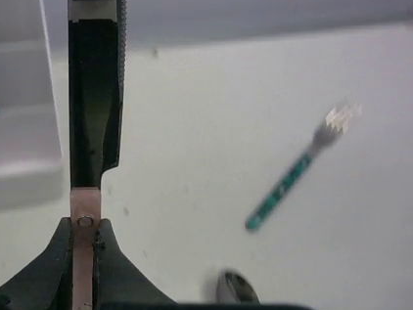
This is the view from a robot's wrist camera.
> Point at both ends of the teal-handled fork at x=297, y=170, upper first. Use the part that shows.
x=353, y=103 and x=247, y=229
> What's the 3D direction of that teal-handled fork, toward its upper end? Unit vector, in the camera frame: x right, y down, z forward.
x=0.56, y=-0.56, z=0.61
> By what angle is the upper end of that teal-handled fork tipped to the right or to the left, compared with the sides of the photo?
to the right by 40°
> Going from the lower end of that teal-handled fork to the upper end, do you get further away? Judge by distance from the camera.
yep
